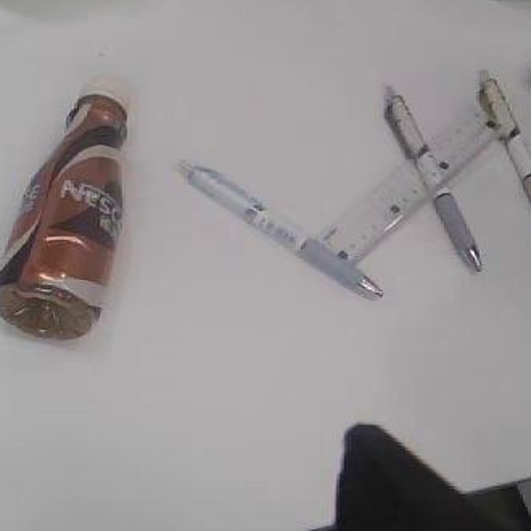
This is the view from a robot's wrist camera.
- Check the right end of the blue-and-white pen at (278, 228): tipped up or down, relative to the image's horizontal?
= down
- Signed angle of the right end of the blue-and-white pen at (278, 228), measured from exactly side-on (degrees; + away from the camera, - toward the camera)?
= -5
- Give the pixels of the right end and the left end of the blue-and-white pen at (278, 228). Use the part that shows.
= (381, 296) and (180, 162)
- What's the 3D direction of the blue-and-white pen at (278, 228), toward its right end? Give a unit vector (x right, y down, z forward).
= (0.82, 0.57, -0.07)
